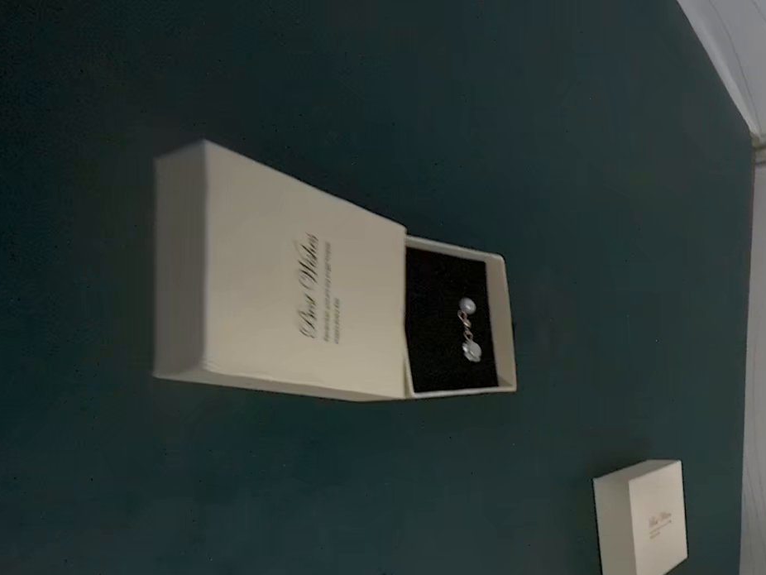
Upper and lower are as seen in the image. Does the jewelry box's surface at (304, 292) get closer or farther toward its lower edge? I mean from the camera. Closer.
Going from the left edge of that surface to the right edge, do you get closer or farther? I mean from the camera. Farther.
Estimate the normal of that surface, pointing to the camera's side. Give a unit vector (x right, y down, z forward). [0.56, -0.18, -0.81]
